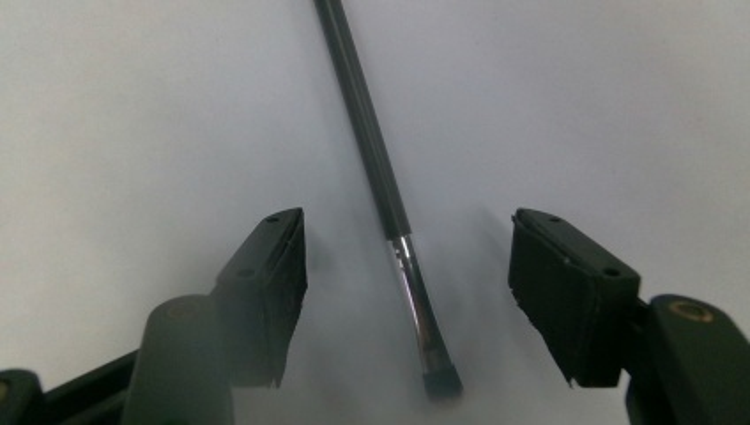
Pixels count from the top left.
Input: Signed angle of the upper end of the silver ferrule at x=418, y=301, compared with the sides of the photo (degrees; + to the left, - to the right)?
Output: 17
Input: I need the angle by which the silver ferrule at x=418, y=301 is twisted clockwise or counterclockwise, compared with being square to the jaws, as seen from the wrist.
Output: 18 degrees counterclockwise.
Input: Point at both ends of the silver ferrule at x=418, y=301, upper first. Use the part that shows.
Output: x=399, y=237 and x=438, y=370
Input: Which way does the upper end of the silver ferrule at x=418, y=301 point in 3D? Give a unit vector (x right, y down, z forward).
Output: (-0.29, -0.96, -0.03)
